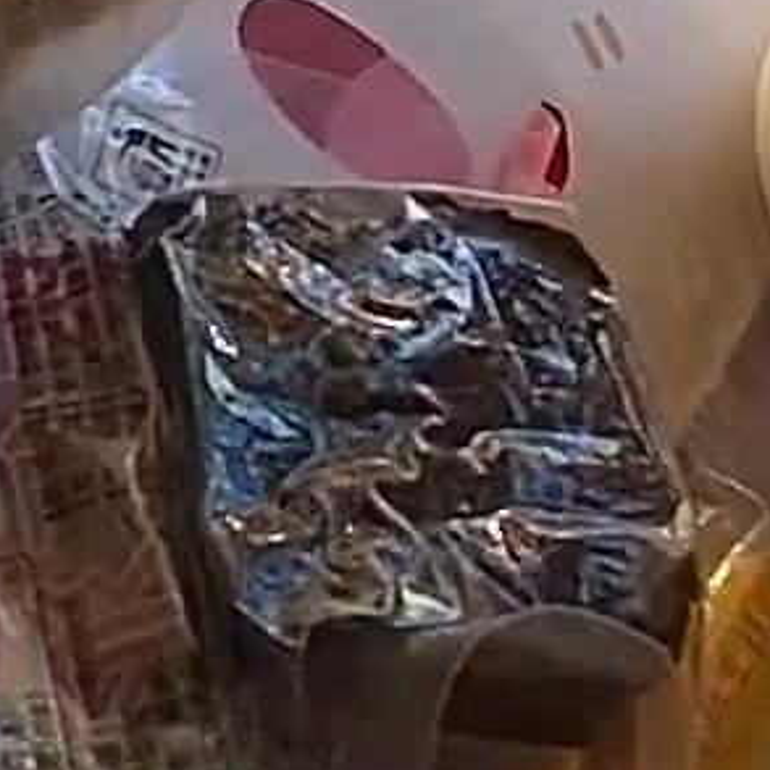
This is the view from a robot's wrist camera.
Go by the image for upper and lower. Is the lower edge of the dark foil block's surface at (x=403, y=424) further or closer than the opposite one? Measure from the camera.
Closer.
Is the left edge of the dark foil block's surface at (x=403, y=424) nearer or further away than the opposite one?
Nearer.
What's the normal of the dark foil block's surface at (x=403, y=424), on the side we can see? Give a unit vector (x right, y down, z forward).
(0.37, -0.54, -0.76)
